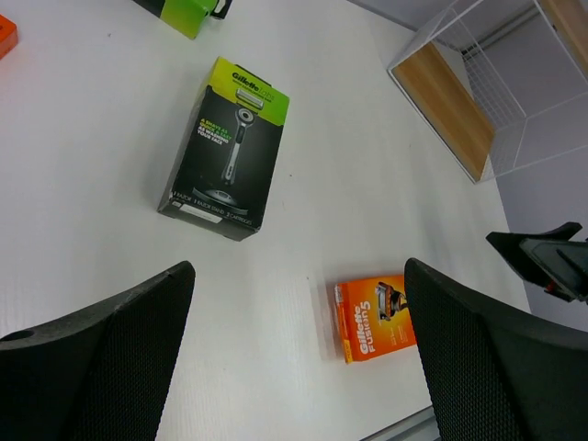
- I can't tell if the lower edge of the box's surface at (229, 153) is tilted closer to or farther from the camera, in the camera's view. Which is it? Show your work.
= Normal (right, down, forward): [0.54, -0.26, -0.80]
Result: Closer
